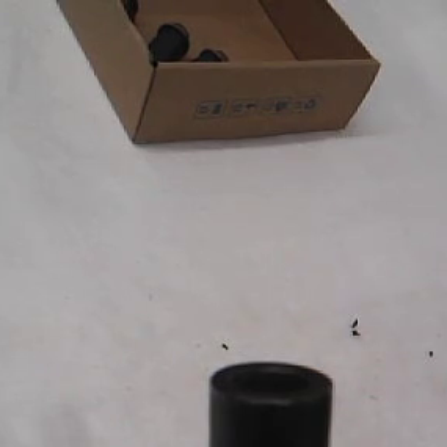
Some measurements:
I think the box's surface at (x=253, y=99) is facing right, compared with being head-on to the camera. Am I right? Yep.
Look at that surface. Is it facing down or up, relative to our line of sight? Down.
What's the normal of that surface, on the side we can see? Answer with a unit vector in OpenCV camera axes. x=0.42, y=0.74, z=-0.52
